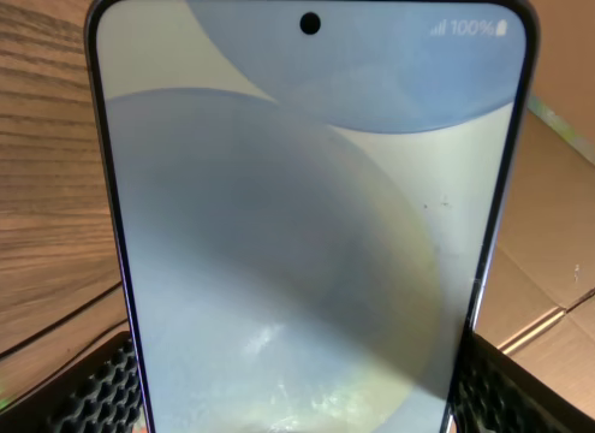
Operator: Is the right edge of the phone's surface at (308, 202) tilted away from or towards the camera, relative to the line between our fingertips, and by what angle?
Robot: towards by 1°
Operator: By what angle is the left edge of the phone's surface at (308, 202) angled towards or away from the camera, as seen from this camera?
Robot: towards by 2°
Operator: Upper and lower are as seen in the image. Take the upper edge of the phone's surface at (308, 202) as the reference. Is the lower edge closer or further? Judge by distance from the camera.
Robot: further
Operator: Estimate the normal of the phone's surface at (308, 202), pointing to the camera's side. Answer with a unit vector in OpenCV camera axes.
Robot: [0.00, 0.39, -0.92]
